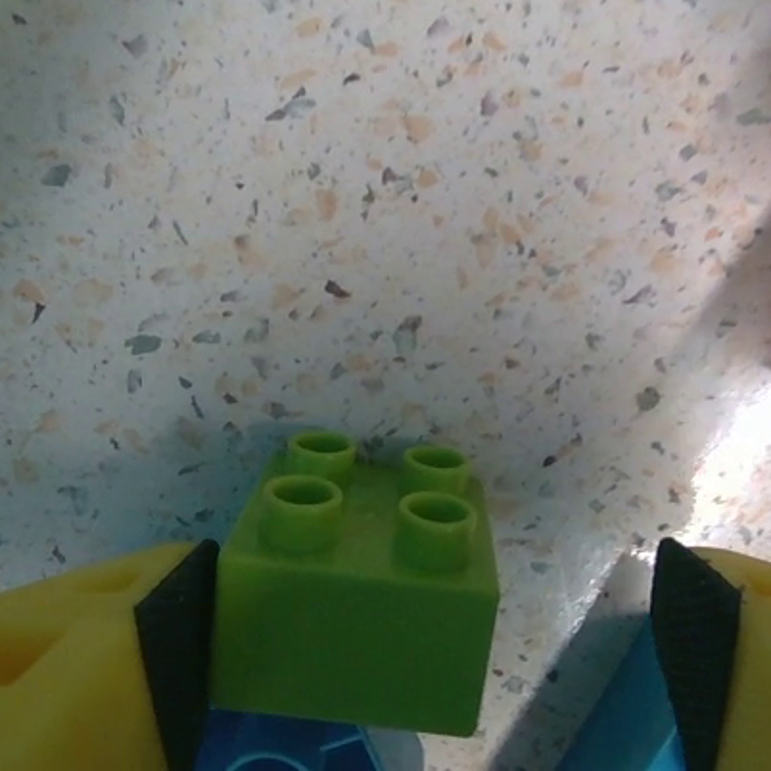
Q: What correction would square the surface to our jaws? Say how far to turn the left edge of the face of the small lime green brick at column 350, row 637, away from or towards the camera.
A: turn it away from the camera by 2 degrees
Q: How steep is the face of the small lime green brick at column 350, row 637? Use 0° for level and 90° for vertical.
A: 1 degree
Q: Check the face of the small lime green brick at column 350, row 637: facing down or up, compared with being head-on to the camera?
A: down
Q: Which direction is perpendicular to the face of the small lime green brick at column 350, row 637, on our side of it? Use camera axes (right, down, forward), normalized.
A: [-0.04, 0.27, -0.96]
